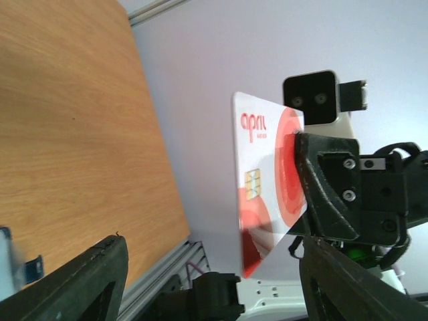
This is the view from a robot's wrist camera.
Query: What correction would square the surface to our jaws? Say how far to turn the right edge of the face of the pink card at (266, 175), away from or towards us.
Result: turn it towards us by 58°
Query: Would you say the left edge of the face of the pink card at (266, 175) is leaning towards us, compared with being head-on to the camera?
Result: yes
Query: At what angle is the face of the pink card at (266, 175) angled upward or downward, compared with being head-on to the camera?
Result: up by 3°
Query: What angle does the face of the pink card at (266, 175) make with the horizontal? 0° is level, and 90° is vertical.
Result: 24°
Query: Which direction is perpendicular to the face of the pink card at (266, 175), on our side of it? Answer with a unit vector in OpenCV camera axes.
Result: x=0.85, y=-0.04, z=-0.53
